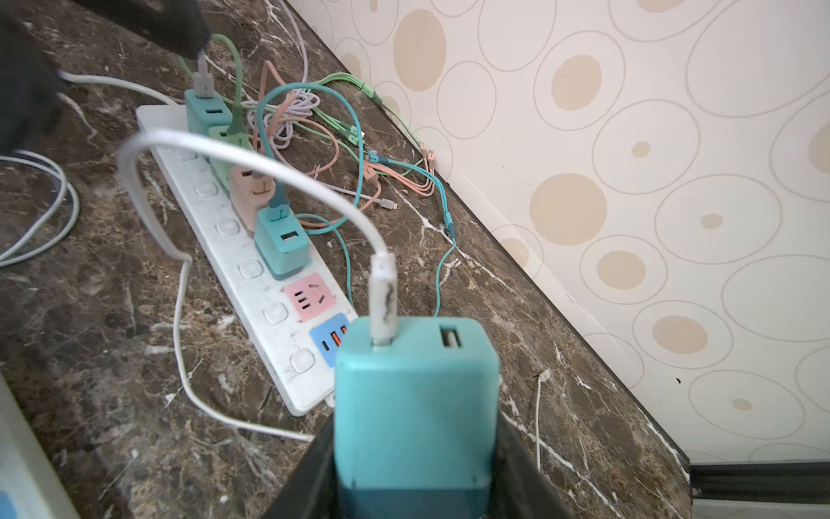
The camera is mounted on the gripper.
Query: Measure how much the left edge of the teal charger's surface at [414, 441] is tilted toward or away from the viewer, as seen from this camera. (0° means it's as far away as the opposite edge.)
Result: 3 degrees toward the viewer
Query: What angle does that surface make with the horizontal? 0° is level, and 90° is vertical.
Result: 51 degrees
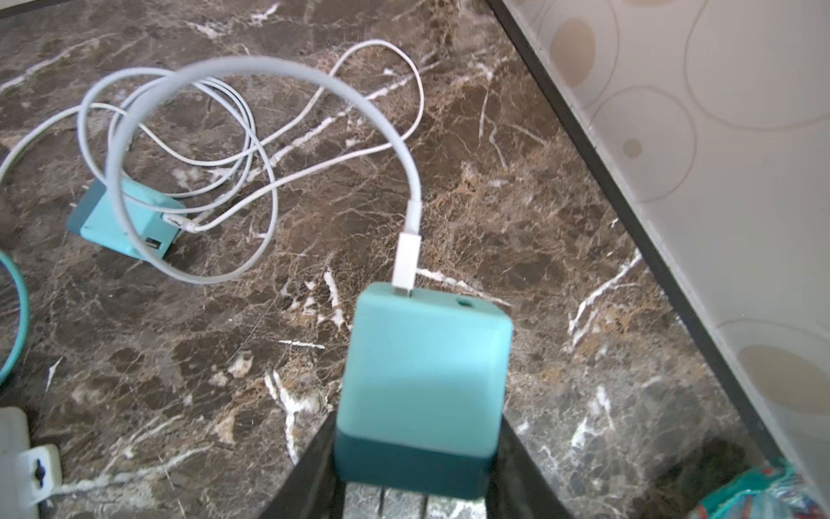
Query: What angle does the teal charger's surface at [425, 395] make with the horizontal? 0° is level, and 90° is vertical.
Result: 15 degrees
